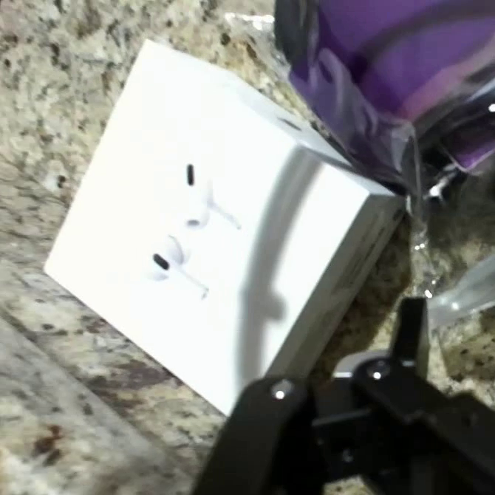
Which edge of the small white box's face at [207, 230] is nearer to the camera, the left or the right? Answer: The right edge.
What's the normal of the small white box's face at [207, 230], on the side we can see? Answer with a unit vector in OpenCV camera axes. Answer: x=-0.56, y=0.05, z=-0.83
